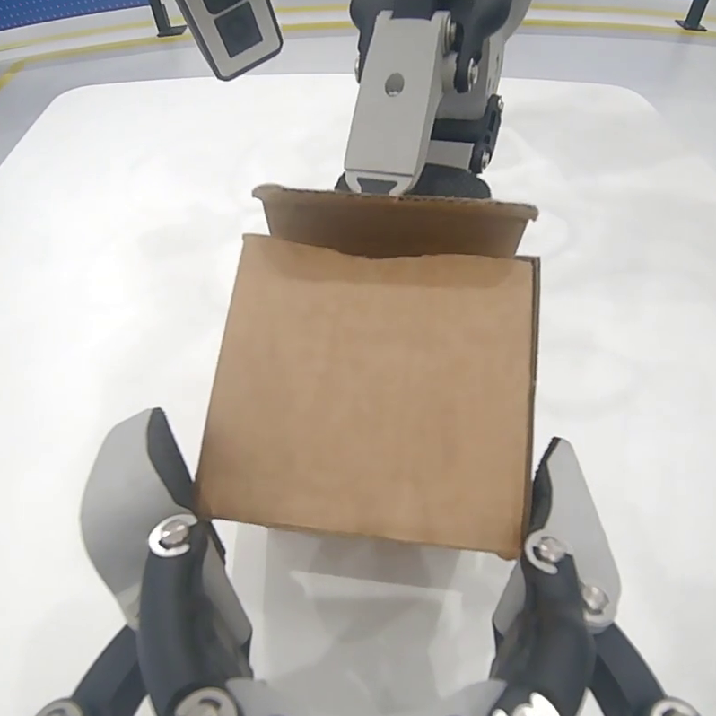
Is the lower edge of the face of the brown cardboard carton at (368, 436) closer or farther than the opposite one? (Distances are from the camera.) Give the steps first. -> Normal (right, down, forward): x=-0.04, y=-0.61, z=-0.79
Result: closer
